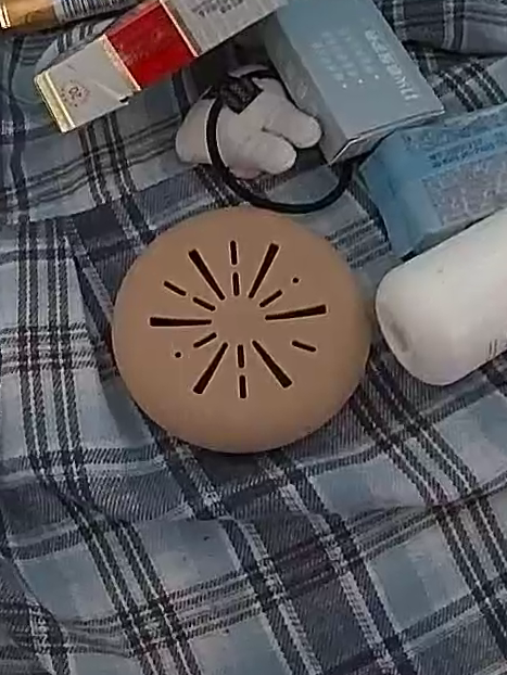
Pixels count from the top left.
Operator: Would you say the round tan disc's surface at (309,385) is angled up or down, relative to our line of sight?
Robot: up
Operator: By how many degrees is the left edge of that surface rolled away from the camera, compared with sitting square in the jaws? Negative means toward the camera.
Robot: 2
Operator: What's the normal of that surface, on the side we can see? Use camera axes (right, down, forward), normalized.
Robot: x=-0.04, y=-0.30, z=-0.95
